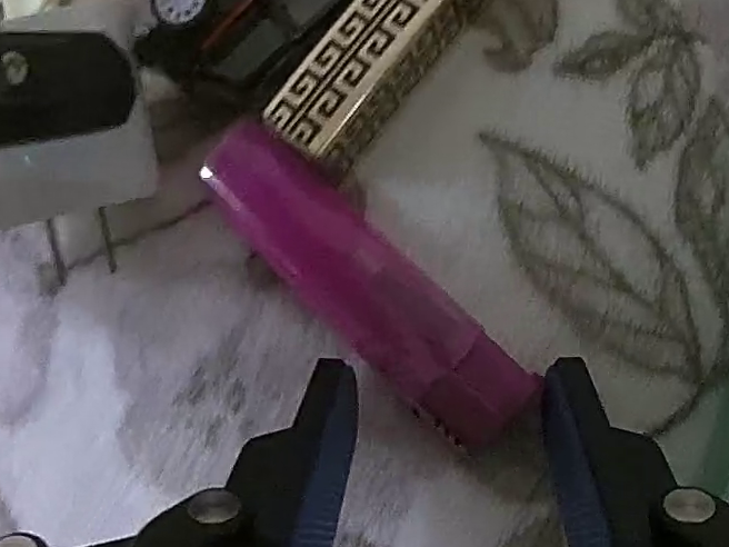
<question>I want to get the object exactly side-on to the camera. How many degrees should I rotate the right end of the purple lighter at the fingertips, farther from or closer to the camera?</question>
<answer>Turn it 10° farther from the camera</answer>
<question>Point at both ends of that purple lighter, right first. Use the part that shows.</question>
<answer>(x=510, y=428) and (x=217, y=143)</answer>
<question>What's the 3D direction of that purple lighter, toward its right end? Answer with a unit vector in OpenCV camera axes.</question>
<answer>x=0.71, y=0.69, z=-0.16</answer>
